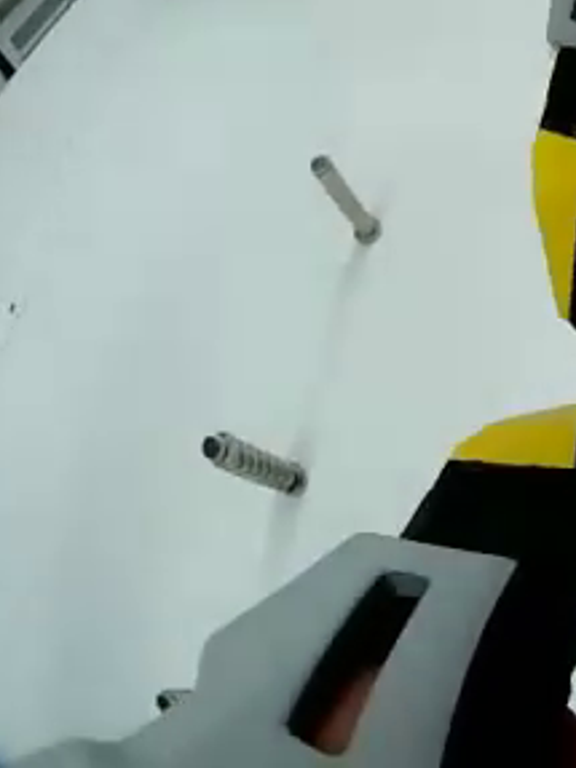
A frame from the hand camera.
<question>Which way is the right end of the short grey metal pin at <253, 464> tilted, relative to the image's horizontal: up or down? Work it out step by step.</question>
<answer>Ends: right <304, 483>; left <203, 442>
Result: Down.</answer>
